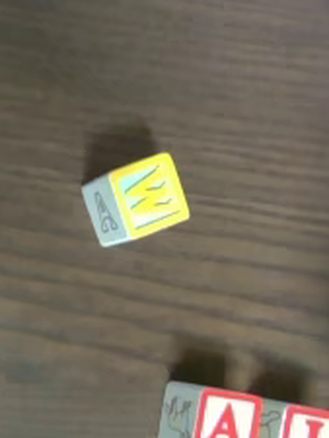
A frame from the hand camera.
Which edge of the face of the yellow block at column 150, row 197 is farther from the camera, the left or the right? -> the right edge
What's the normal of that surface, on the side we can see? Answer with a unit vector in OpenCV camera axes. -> x=0.46, y=-0.09, z=-0.88
